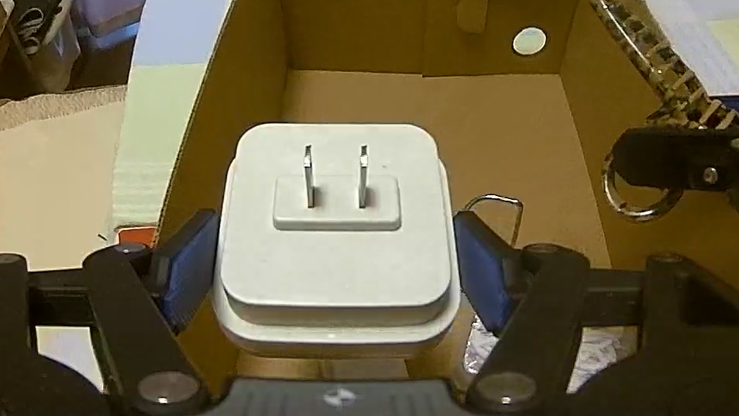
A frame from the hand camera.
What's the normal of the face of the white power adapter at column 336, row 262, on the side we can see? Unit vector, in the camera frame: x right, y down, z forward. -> x=0.06, y=-0.58, z=-0.81
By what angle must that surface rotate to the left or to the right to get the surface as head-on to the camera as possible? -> Turn it left by 1 degree
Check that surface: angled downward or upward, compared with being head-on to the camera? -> Up
